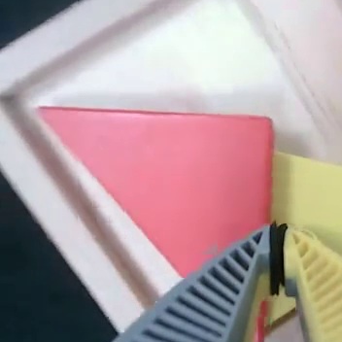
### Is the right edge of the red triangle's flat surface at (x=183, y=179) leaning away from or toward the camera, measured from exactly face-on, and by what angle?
16 degrees toward the camera

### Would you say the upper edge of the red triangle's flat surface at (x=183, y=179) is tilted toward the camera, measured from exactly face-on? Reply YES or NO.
YES

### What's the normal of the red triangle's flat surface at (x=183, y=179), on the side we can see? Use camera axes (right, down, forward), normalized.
[-0.30, 0.12, -0.95]

